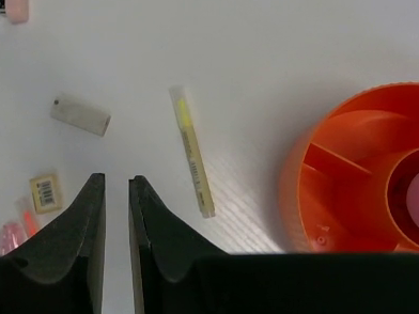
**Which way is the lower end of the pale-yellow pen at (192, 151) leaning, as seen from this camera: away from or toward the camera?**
toward the camera

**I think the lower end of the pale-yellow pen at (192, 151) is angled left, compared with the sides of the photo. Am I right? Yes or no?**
no

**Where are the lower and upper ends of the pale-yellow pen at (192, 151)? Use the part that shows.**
(209, 217) and (176, 86)

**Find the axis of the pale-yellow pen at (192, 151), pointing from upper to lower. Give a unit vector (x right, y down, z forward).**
[0.24, 0.96, -0.15]

